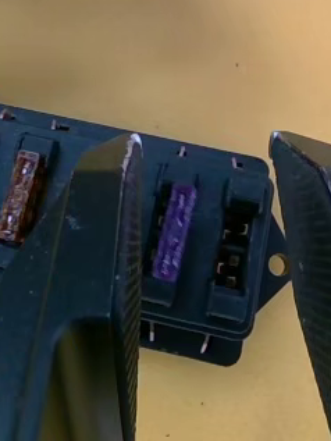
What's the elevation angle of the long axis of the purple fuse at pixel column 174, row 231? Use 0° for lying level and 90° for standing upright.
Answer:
6 deg.
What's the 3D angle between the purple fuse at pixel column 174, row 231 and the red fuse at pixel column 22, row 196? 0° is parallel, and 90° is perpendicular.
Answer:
5 deg.
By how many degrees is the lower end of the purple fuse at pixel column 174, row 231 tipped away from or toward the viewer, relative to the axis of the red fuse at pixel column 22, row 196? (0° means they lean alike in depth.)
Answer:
Toward by 2 deg.
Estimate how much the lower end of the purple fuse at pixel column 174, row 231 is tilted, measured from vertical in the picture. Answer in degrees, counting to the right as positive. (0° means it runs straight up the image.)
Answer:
-13
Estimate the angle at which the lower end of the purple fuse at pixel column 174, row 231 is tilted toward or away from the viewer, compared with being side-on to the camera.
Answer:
Toward by 11 deg.
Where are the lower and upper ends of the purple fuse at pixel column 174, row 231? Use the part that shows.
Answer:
column 163, row 280 and column 185, row 184
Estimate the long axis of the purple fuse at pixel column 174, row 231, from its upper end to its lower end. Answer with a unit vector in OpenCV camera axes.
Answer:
(-0.23, 0.95, -0.20)
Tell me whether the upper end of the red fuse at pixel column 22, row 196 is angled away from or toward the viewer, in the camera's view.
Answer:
Away.
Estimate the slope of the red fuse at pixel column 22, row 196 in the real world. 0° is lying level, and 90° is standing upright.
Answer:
4 deg.
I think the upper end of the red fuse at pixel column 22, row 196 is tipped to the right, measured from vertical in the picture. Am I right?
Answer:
Yes.
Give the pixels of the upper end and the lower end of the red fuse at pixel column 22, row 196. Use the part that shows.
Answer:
column 33, row 152 and column 10, row 243
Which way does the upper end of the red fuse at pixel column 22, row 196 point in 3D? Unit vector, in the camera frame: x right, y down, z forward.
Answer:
(0.16, -0.97, 0.16)
